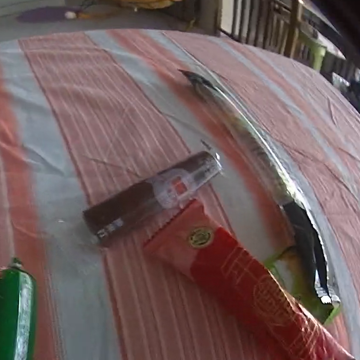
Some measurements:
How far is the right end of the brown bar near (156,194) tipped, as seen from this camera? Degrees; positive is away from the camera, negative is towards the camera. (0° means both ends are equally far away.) 32
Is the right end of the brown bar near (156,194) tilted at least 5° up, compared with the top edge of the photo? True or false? true
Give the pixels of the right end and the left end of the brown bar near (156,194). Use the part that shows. (220,158) and (91,232)
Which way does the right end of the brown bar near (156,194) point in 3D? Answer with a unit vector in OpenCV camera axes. x=0.70, y=-0.41, z=0.58
